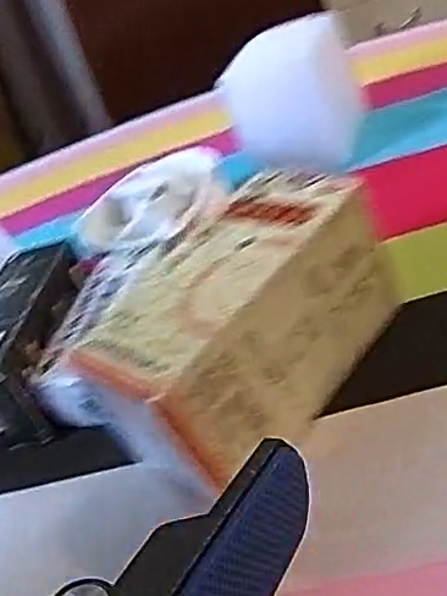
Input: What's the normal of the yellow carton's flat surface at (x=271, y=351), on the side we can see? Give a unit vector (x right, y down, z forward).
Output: [0.64, 0.18, -0.75]
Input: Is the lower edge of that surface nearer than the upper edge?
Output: Nope
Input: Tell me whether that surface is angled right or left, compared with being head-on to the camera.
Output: Right
